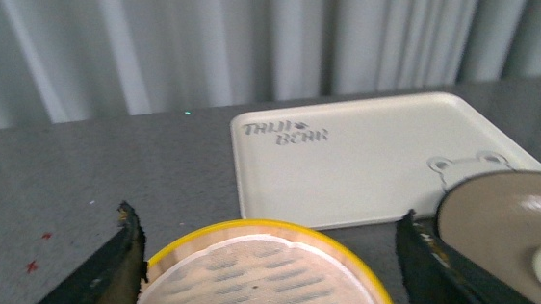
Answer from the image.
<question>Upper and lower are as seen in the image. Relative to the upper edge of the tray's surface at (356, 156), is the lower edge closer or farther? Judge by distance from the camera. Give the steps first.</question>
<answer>Normal (right, down, forward): [-0.02, -0.84, -0.55]
Result: Closer</answer>
